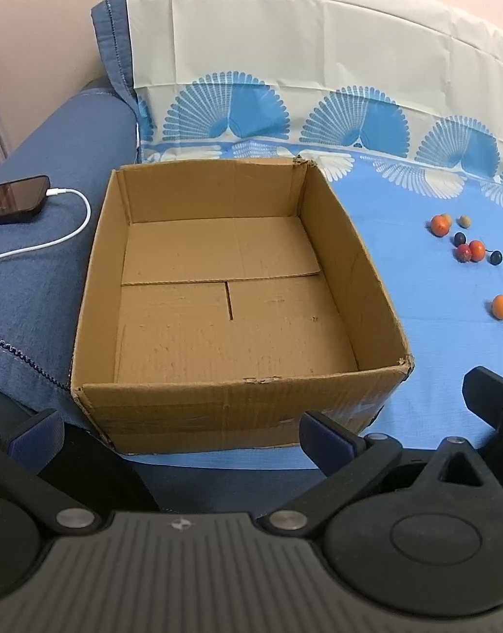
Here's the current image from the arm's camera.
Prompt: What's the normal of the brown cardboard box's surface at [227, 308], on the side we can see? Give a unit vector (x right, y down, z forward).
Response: x=0.08, y=-0.61, z=-0.79

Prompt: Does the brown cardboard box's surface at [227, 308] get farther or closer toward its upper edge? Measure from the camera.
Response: farther

